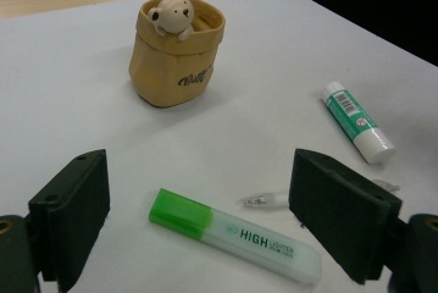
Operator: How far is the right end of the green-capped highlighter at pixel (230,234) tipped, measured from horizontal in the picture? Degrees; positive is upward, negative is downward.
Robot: -22
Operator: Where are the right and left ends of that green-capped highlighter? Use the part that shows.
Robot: (322,271) and (153,202)
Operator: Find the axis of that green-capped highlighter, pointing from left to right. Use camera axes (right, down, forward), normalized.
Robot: [0.94, 0.35, 0.03]
